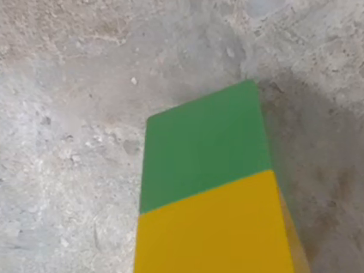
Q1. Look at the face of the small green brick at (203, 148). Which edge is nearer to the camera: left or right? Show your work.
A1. Normal (right, down, forward): (-0.35, -0.81, -0.47)
Result: the right edge

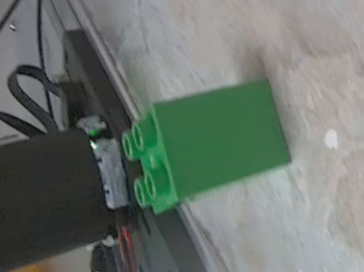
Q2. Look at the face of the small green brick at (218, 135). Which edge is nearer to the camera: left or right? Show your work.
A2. Normal (right, down, forward): (0.23, -0.20, -0.95)
Result: the left edge

